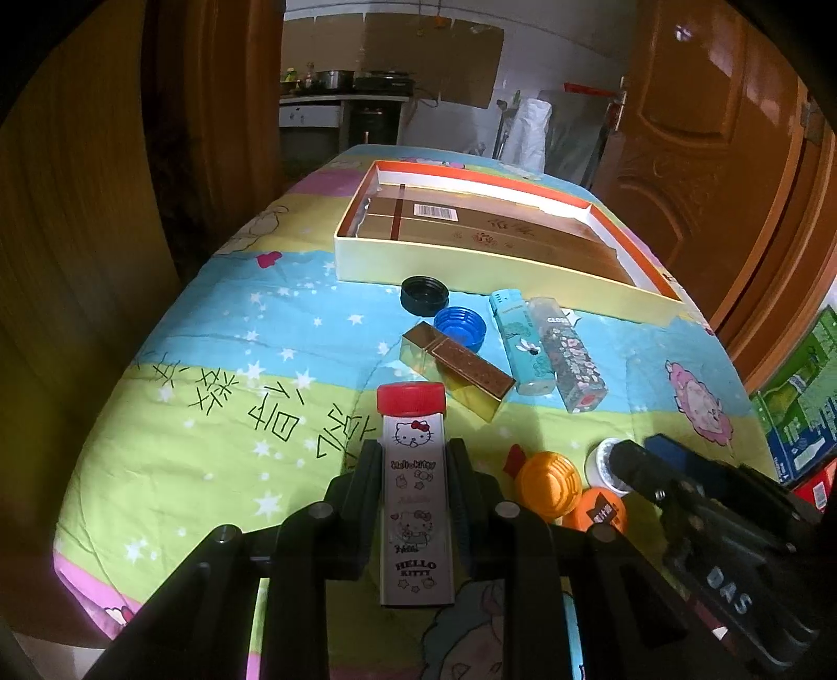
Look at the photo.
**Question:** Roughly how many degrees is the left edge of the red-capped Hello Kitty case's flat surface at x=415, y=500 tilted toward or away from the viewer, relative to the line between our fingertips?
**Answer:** Toward the viewer by 2°

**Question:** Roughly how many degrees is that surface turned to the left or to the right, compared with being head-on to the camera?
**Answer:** To the right by 3°

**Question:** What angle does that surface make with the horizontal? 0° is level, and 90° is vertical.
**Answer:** 8°

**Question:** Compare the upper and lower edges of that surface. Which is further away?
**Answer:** The upper edge

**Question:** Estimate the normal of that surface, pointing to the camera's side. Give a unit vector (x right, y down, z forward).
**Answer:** [0.05, -0.62, -0.78]

